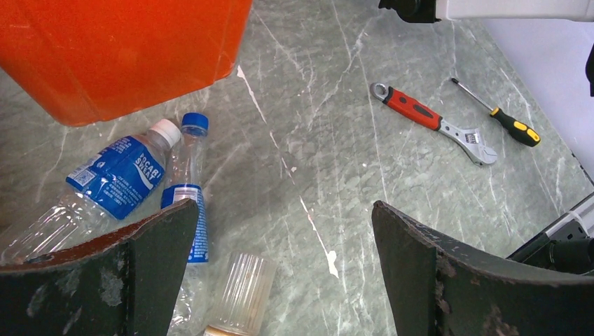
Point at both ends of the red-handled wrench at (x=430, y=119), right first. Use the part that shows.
(x=498, y=158) and (x=370, y=85)
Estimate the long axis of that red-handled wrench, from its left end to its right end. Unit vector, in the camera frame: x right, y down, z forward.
(0.89, 0.44, 0.14)
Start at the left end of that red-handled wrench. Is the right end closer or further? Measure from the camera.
further
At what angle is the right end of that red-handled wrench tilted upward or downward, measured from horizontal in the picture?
30 degrees downward
